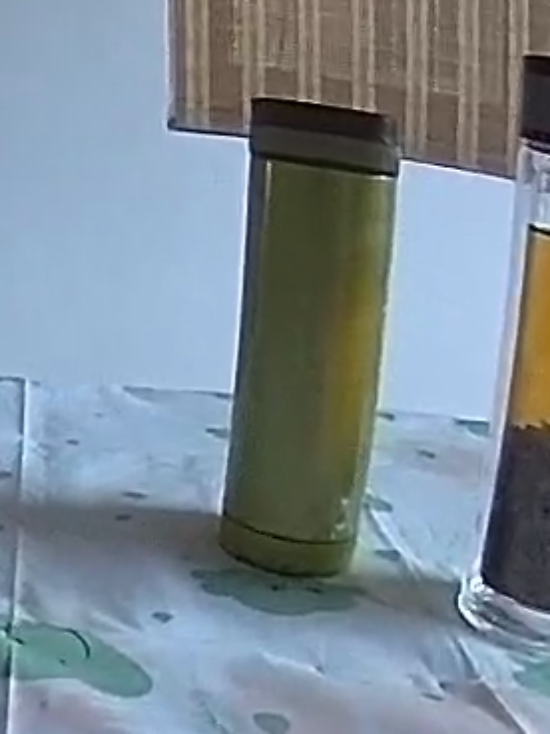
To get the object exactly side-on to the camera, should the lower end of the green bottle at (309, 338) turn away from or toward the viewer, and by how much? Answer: turn it 8 deg toward the viewer
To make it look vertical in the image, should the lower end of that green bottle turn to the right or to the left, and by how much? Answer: turn it 3 deg right
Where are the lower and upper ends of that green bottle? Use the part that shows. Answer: (290, 573) and (313, 103)
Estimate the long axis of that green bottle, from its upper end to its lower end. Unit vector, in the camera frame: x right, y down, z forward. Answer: x=-0.08, y=0.98, z=0.16
